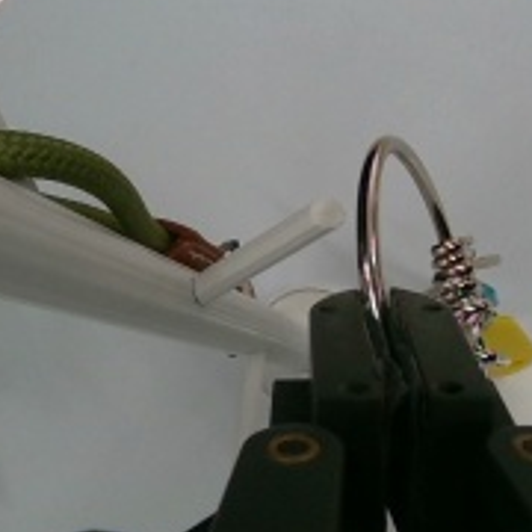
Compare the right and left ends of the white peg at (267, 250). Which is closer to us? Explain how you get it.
Ends: right (340, 206); left (194, 294)
Axis, left to right (right, down, forward): [0.58, -0.34, -0.74]
Result: the right end
